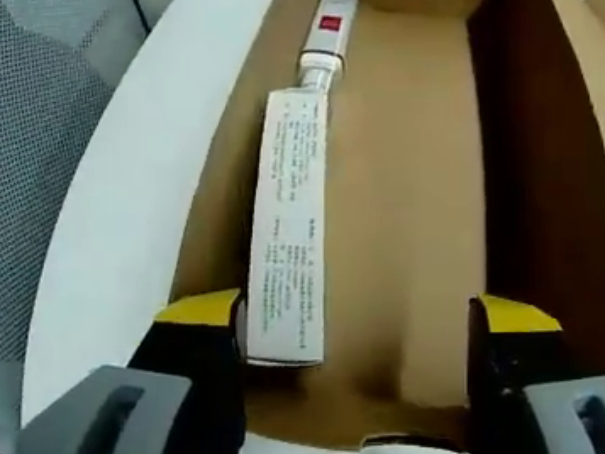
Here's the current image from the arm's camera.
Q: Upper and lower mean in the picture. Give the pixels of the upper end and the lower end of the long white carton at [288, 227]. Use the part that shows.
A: [298, 89] and [284, 365]
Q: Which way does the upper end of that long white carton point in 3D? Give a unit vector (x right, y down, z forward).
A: x=0.04, y=-0.96, z=0.29
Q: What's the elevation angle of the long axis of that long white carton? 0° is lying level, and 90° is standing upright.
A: 1 degree
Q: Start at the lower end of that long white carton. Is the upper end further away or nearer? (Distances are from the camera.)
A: Further away
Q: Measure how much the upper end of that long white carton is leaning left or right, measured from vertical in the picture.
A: 3 degrees right
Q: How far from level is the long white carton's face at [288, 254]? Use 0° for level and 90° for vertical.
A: 2 degrees
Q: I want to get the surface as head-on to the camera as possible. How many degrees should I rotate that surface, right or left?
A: Turn it 6 degrees right
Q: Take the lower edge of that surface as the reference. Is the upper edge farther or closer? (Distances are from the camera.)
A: Farther
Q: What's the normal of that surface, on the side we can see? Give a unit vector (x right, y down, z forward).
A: x=-0.07, y=-0.29, z=-0.95
